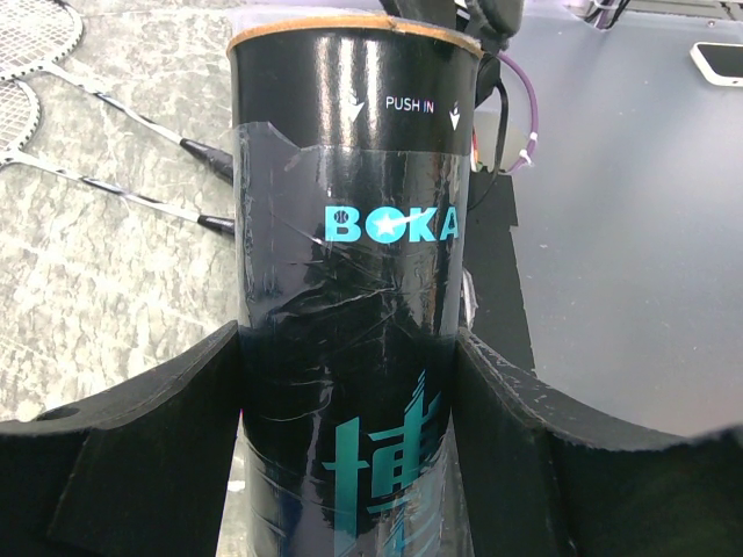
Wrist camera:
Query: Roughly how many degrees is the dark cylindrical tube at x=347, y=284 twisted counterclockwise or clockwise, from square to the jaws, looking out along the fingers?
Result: Clockwise by 2°.
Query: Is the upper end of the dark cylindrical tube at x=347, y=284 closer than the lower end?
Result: Yes.
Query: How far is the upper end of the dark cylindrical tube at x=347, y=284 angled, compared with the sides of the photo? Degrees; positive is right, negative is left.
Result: 2
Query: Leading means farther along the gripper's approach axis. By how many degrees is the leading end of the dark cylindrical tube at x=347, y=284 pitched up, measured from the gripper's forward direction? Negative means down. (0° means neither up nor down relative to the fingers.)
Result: 52
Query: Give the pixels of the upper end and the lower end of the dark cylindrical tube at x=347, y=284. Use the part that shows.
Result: x=355, y=14 and x=339, y=556
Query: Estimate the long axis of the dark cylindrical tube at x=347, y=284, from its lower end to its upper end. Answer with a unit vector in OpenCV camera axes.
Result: [0.04, -0.98, -0.21]
